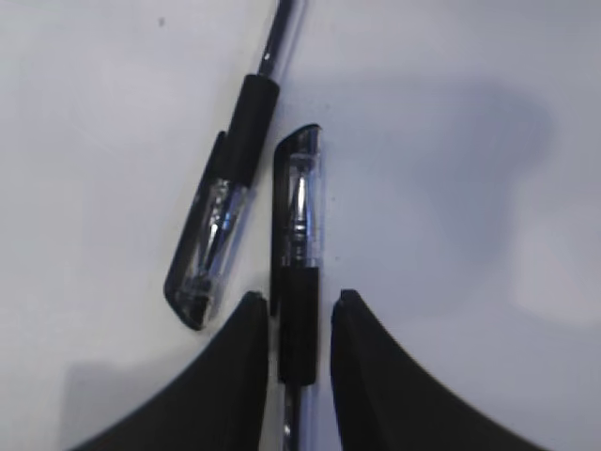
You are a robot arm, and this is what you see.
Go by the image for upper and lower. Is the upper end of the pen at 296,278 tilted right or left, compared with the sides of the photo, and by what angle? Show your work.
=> Ends: upper 298,125; lower 295,450
Result: 1° right.
